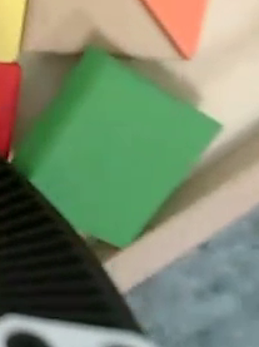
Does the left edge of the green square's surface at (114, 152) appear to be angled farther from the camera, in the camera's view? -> no
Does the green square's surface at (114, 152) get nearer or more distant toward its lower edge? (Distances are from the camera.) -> more distant
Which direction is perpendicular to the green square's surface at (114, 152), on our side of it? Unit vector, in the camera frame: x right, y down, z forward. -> (0.38, 0.45, -0.81)
